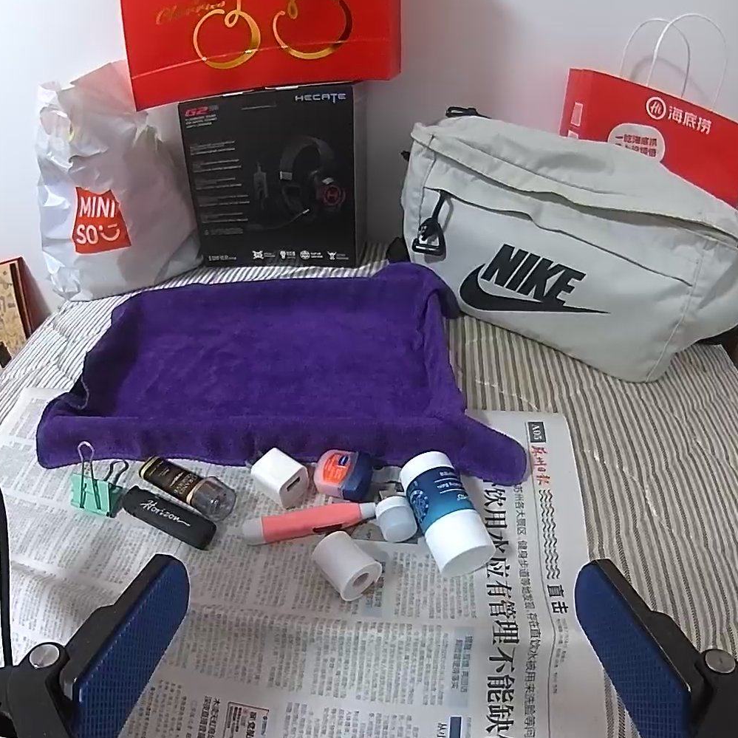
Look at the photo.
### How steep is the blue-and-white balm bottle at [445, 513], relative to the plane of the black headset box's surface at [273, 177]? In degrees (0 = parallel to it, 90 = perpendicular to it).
67 deg.

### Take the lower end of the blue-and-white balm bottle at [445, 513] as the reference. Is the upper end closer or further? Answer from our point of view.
Further.

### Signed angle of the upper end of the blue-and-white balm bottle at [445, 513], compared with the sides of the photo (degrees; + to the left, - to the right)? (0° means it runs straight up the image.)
24

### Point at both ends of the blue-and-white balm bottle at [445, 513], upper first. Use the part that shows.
[419, 454] and [471, 571]

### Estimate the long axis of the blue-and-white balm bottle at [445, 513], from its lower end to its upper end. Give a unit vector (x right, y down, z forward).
[-0.27, -0.63, 0.73]

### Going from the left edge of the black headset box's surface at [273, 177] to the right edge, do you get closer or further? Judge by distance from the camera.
Closer.

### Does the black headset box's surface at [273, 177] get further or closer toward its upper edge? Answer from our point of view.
Closer.

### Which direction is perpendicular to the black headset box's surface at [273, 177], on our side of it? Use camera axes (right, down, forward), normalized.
[-0.12, 0.64, -0.76]

